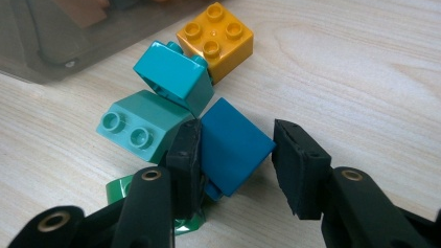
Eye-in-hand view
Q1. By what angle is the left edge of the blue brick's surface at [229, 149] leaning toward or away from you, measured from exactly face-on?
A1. Away by 4 deg.

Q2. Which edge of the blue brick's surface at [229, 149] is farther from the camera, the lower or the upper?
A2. Upper.

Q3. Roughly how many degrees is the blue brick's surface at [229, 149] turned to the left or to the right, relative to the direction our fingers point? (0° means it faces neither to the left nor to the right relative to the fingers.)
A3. Left by 8 deg.

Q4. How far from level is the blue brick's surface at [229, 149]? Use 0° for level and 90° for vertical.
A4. 1 deg.

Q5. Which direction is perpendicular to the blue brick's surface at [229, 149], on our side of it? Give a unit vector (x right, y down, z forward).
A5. x=-0.11, y=-0.27, z=-0.96

